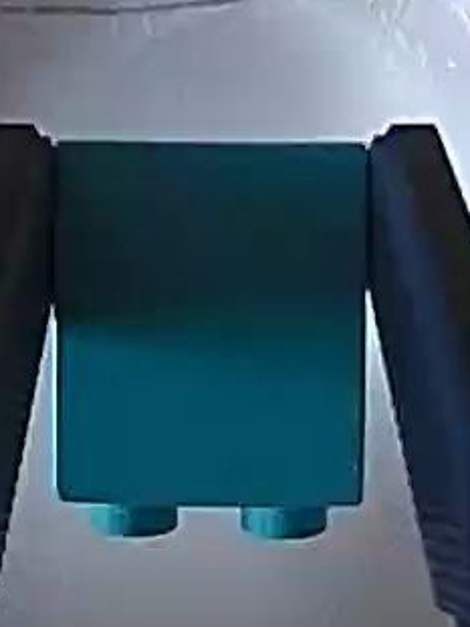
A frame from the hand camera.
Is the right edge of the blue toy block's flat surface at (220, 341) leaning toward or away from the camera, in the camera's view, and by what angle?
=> 1 degree away
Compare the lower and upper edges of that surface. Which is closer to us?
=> upper
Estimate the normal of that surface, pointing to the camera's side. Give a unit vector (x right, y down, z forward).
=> [0.02, 0.19, -0.98]
